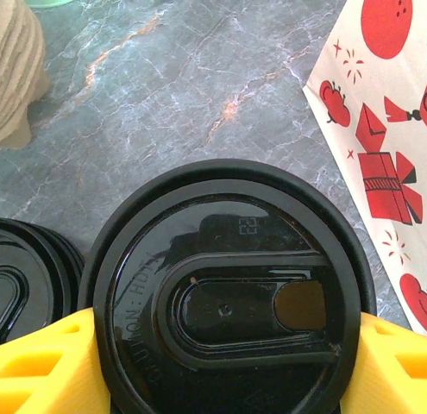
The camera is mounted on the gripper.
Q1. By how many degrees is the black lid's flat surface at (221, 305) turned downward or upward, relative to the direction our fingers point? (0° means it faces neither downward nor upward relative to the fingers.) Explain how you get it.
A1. Normal (right, down, forward): [-0.02, -0.15, -0.99]
Fingers: [0.04, -0.43, 0.90]
Result: 35° up

